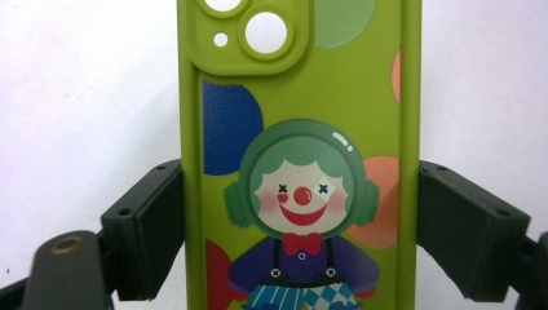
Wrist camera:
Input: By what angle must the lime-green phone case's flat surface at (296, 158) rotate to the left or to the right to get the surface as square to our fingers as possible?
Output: turn it to the right by 1 degree
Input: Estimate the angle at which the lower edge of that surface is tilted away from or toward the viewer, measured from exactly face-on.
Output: away from the viewer by 5 degrees
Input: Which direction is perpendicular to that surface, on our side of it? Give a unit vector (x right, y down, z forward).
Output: [-0.02, 0.07, -1.00]
